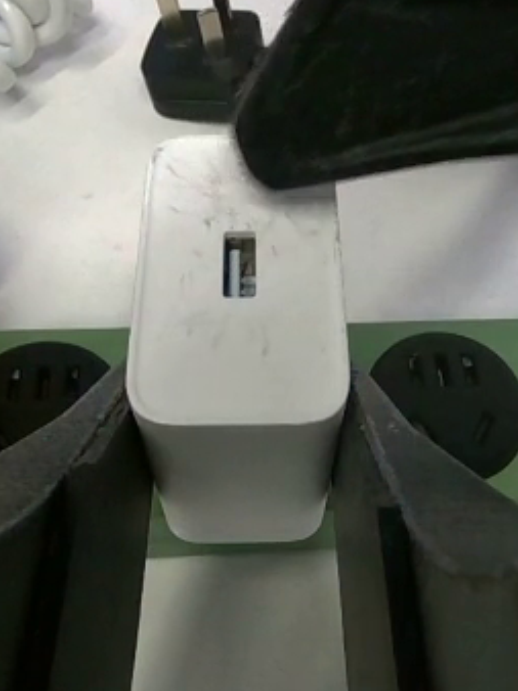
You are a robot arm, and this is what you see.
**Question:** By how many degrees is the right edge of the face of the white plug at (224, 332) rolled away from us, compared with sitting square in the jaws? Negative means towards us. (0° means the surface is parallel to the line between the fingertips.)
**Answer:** 3

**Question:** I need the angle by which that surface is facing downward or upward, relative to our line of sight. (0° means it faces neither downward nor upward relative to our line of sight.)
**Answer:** 30 degrees up.

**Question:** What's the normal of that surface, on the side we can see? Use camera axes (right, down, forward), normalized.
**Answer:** (0.02, -0.49, -0.87)

